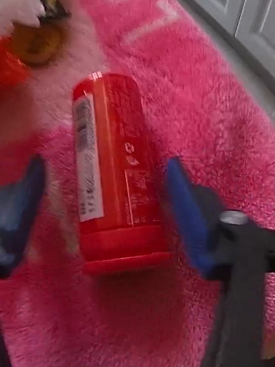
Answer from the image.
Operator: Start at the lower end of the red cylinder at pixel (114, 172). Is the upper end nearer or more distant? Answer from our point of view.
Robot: more distant
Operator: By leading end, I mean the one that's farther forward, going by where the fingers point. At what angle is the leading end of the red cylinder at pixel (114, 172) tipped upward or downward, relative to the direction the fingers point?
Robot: 39° upward
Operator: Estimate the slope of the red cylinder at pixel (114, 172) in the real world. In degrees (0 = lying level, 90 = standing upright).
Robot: 2°
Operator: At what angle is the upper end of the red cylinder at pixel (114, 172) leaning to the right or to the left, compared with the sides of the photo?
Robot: 8° to the left
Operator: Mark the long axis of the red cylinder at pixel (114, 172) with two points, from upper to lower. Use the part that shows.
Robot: (100, 72) and (127, 270)
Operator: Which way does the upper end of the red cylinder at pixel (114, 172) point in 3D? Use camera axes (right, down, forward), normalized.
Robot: x=-0.16, y=-0.95, z=0.28
